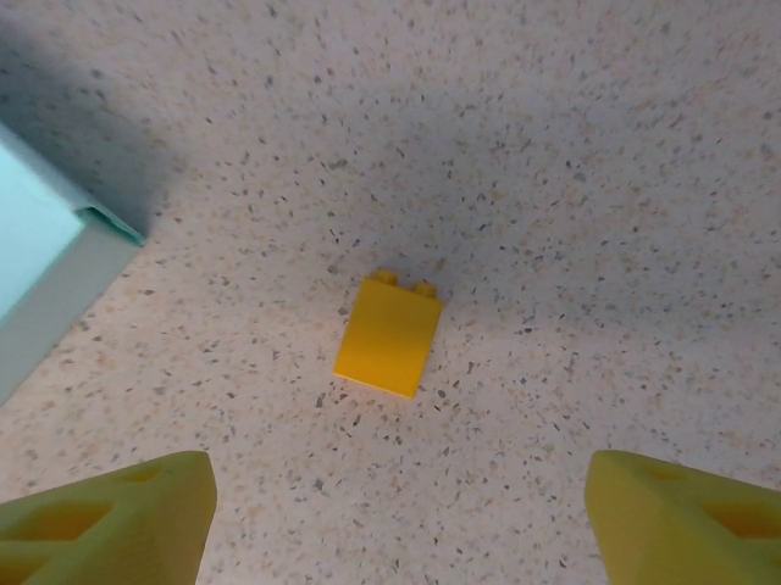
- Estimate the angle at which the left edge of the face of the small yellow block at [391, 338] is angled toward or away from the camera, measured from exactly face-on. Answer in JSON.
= {"direction": "toward", "degrees": 1}
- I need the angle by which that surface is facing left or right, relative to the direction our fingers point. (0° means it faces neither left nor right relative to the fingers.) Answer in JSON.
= {"direction": "right", "degrees": 2}
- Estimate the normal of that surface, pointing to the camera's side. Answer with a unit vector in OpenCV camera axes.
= x=0.01, y=-0.12, z=-0.99
